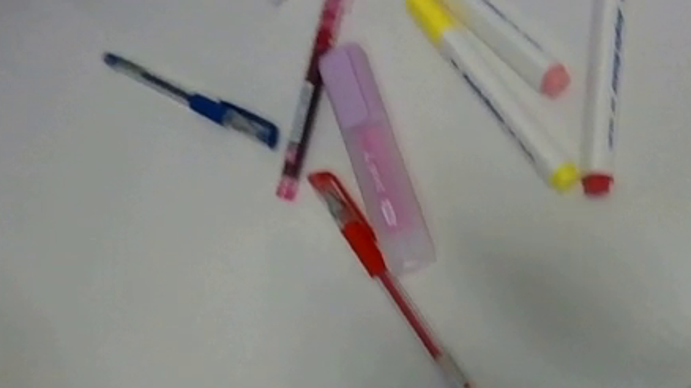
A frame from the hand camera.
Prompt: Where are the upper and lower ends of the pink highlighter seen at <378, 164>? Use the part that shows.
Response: <338, 47> and <414, 271>

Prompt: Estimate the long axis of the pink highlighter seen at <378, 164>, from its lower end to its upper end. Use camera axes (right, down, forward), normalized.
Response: [-0.30, -0.88, 0.38]

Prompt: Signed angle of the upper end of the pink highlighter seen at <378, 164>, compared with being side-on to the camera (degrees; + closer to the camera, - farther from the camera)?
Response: -24

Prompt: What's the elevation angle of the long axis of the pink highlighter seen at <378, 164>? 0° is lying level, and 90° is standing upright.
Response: 3°

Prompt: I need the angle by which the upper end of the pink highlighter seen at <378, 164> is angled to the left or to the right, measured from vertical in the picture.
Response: left by 19°

